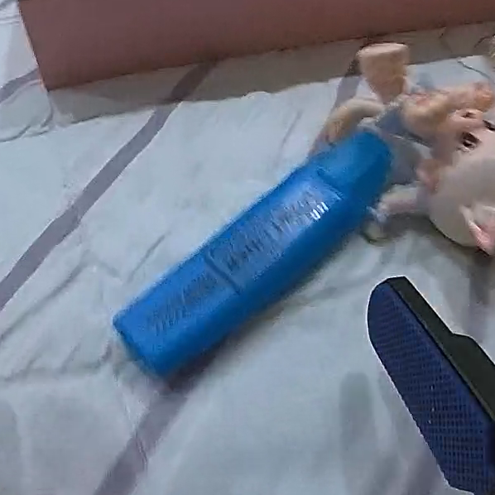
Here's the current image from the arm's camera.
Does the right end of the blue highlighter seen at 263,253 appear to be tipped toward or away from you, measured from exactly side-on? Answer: Away.
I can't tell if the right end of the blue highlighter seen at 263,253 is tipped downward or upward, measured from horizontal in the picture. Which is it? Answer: Up.
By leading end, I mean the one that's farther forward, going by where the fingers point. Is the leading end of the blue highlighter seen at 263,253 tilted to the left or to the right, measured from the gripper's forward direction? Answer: Right.
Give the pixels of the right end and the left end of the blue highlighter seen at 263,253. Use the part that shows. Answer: 387,144 and 132,354
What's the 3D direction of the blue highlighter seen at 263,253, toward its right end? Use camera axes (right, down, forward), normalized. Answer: [0.72, -0.57, 0.40]
